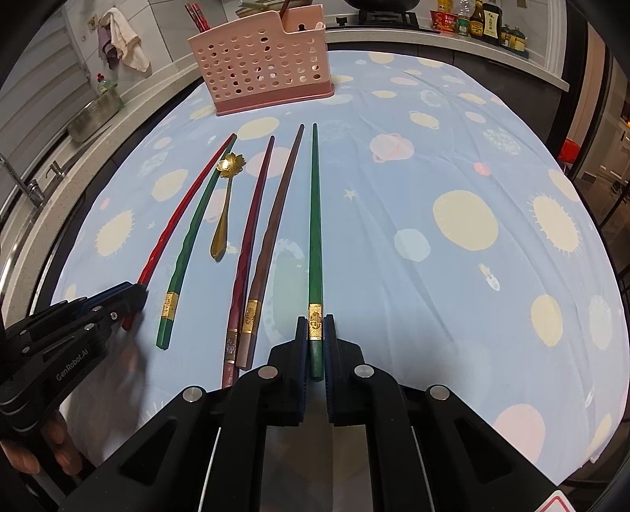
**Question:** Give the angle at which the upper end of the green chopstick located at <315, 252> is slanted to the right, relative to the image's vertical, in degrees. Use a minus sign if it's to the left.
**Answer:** 0

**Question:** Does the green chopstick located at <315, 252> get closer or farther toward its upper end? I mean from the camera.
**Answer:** farther

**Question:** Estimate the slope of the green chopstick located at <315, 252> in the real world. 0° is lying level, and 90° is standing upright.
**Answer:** 1°

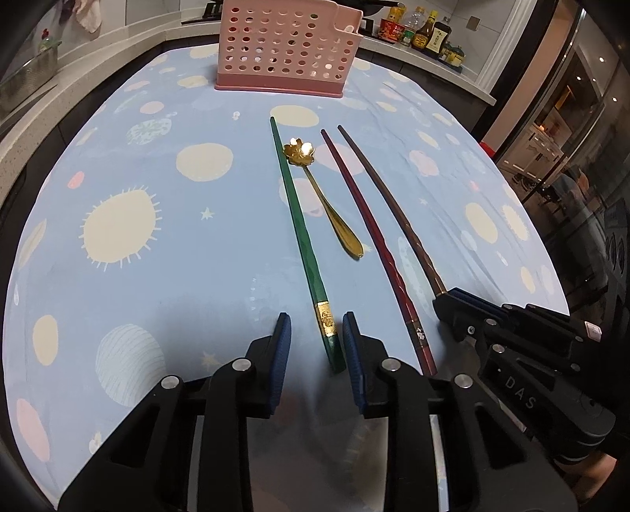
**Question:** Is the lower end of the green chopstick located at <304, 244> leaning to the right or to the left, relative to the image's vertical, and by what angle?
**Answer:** 15° right

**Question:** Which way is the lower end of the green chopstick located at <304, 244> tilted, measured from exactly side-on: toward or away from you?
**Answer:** toward

